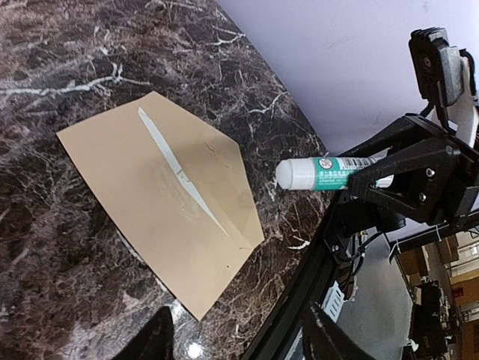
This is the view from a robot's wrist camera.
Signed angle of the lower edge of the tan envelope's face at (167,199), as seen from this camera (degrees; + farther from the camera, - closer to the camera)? -21
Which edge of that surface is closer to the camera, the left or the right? left
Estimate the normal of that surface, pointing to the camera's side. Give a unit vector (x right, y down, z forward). x=0.62, y=-0.38, z=-0.69
